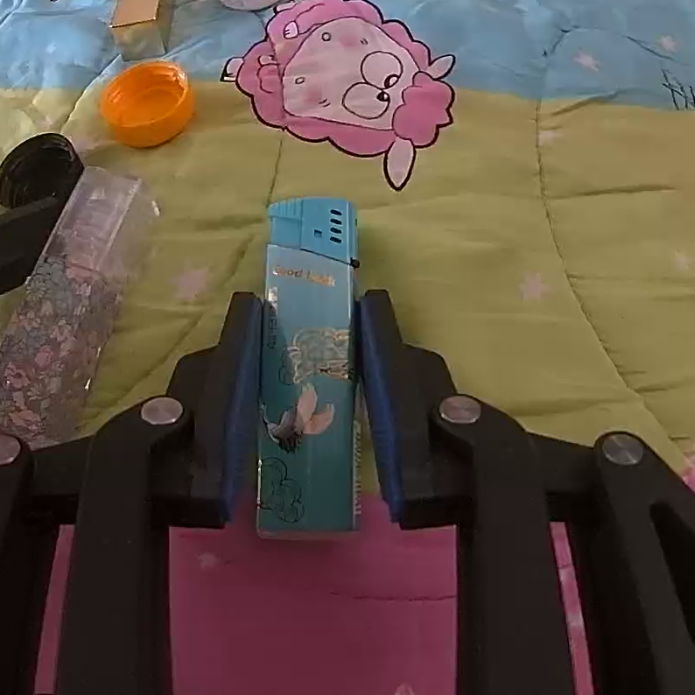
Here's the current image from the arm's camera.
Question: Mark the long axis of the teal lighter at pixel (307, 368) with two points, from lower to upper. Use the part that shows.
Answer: (305, 537) and (310, 198)

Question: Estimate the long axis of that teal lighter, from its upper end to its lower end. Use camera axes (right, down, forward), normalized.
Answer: x=0.02, y=0.96, z=-0.28

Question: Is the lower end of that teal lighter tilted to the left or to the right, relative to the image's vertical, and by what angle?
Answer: 1 degree left

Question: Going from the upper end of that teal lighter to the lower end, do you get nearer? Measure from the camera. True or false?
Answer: True

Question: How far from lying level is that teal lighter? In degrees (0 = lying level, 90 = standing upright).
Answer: 1 degree

